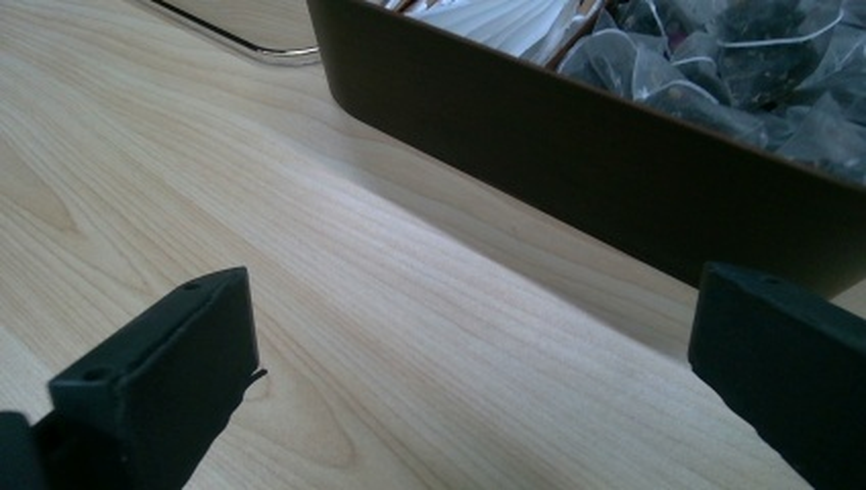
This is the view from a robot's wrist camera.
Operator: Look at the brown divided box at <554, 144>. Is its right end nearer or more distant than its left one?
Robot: Nearer
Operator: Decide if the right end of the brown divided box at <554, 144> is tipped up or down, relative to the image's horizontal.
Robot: Down
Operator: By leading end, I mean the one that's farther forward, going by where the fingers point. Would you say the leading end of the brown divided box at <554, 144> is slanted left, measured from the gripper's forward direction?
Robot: Yes
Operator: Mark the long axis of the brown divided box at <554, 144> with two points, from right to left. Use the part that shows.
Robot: <863, 276> and <300, 36>
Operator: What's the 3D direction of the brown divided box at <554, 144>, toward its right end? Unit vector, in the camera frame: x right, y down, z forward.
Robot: (0.82, 0.47, -0.34)
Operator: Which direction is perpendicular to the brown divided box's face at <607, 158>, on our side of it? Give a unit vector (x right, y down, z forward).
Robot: (-0.58, 0.71, -0.41)
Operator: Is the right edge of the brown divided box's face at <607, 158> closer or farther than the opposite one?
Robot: Closer
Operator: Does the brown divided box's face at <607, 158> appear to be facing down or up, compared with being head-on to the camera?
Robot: Down
